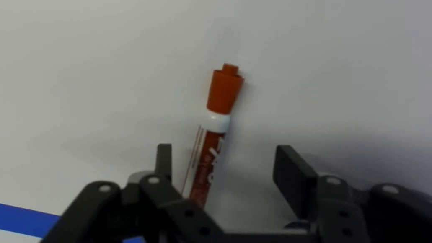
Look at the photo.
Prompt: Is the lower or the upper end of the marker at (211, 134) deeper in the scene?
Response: lower

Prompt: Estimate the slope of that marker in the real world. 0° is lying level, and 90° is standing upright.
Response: 0°

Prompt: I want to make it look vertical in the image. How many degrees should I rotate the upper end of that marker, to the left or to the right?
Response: turn it 15° left

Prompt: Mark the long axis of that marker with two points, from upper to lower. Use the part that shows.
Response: (230, 64) and (191, 204)

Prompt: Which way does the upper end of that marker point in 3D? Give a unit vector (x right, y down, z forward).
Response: [0.25, -0.93, -0.27]

